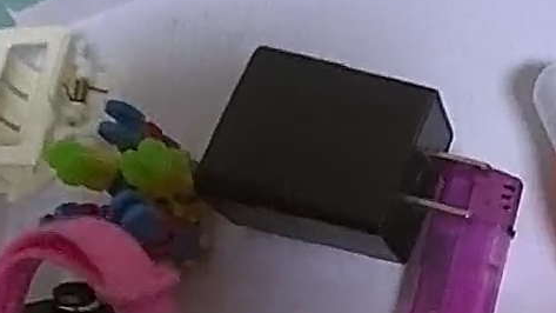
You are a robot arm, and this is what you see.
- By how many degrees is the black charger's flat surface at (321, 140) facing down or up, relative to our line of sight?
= 26° up
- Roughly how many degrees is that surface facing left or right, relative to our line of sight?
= 18° left
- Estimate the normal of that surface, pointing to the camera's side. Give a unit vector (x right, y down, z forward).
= x=-0.34, y=-0.39, z=-0.86
